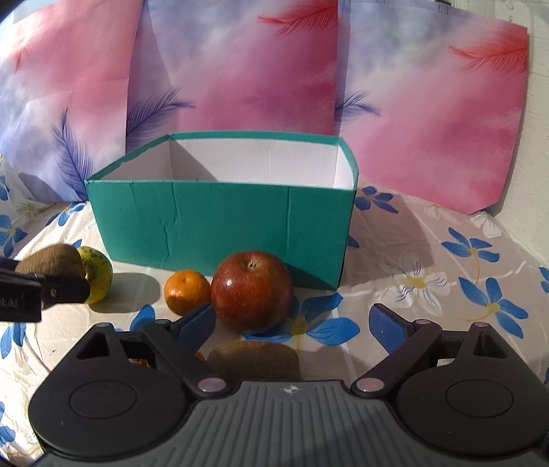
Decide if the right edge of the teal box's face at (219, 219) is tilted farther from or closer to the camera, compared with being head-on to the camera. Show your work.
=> Normal (right, down, forward): [-0.14, 0.56, -0.82]
Result: Closer.
